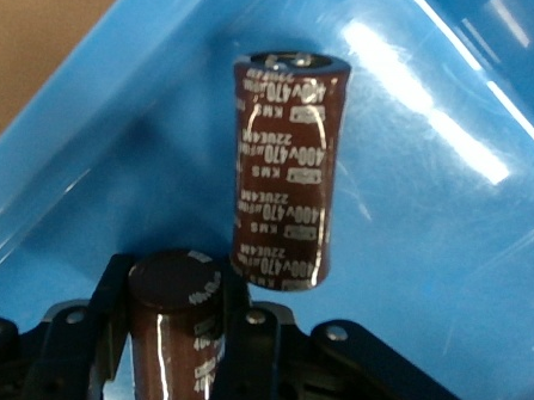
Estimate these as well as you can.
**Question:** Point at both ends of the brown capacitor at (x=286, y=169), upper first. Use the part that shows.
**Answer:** (x=295, y=52) and (x=277, y=289)

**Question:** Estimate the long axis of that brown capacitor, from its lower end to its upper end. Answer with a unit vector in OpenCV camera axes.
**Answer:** (0.06, -0.87, -0.48)

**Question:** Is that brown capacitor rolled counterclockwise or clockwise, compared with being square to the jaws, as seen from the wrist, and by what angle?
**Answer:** 1° clockwise

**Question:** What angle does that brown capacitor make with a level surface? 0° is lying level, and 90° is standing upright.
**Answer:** 1°

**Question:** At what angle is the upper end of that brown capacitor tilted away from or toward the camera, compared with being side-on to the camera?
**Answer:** 27° toward

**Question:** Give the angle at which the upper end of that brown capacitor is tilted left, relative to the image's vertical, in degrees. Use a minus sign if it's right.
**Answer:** -4

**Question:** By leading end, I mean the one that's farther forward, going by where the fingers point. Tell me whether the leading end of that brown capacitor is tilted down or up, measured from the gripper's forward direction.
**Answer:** down

